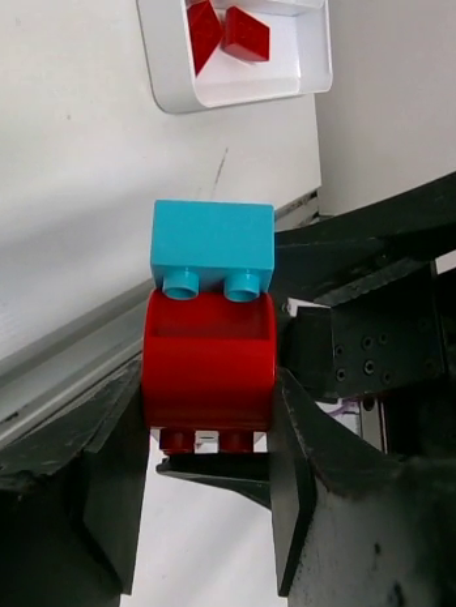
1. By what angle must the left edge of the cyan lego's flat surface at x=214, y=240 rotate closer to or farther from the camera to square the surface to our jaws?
turn it farther from the camera by 1°
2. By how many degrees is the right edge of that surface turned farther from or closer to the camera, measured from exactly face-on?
closer by 1°
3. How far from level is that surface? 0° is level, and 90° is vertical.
60°
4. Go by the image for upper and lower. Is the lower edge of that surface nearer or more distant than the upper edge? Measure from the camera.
nearer
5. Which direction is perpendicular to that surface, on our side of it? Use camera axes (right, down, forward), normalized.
[0.01, -0.33, -0.94]
